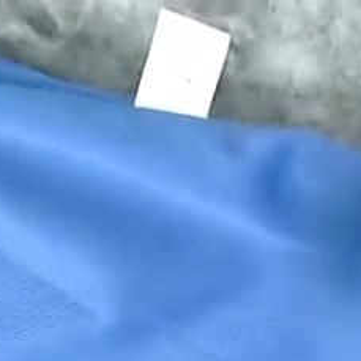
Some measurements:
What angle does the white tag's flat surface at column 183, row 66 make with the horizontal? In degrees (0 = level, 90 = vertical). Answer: 1 degree
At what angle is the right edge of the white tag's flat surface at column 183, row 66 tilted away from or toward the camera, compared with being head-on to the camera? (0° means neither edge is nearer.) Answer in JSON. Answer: {"direction": "toward", "degrees": 5}
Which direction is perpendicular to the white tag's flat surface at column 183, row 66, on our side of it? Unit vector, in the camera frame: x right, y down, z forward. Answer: (-0.09, 0.24, -0.97)
